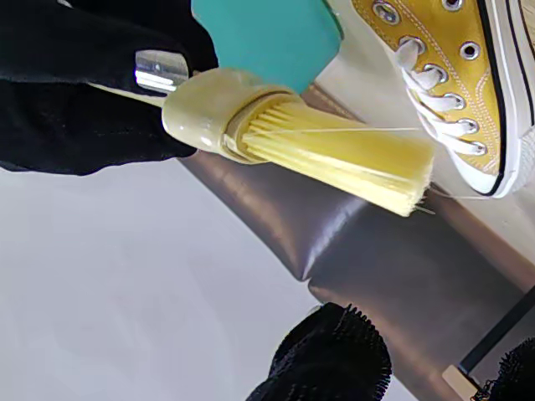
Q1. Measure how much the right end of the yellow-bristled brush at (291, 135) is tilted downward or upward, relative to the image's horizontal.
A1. Down by 20°

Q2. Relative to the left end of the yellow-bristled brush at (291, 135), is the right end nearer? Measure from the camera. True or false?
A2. True

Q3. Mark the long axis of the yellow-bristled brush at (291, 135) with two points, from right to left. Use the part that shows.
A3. (428, 185) and (107, 70)

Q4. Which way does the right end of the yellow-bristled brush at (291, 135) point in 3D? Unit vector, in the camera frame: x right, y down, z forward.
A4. x=0.91, y=0.28, z=-0.30

